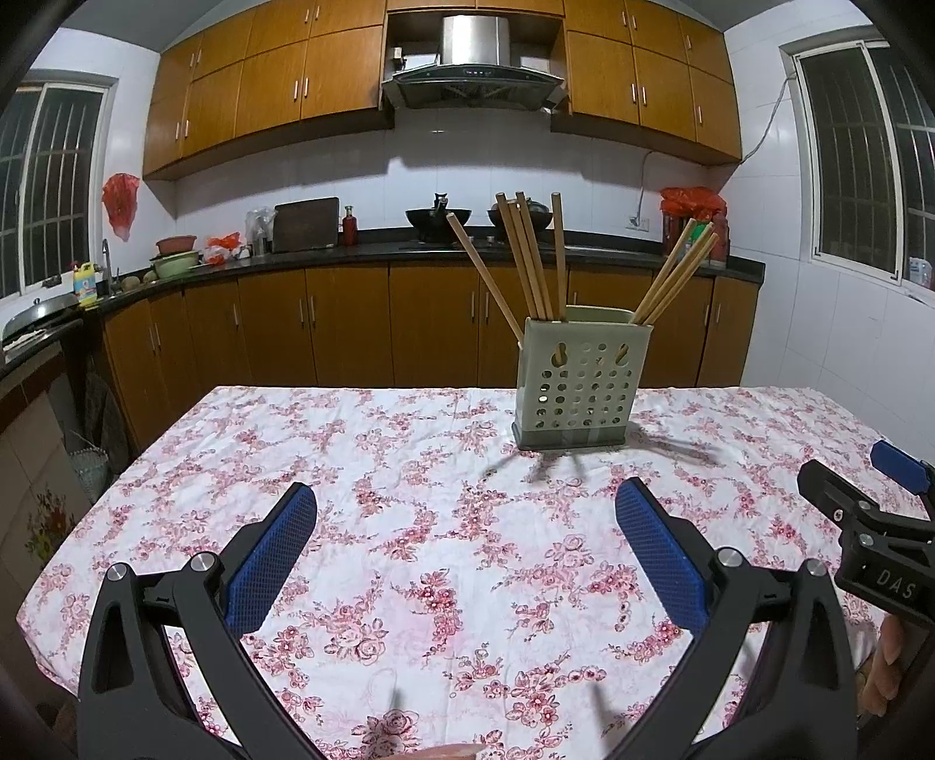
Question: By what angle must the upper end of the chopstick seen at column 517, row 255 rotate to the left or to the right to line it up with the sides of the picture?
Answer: Turn it 15 deg right

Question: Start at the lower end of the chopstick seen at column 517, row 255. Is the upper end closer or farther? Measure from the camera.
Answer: Closer

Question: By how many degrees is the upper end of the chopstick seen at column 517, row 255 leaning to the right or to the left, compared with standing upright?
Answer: 17 deg left

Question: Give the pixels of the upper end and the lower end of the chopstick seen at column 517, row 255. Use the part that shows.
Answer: column 499, row 193 and column 534, row 317

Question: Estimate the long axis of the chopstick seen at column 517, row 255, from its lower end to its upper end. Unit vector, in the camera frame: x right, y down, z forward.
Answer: (-0.31, -0.67, -0.68)

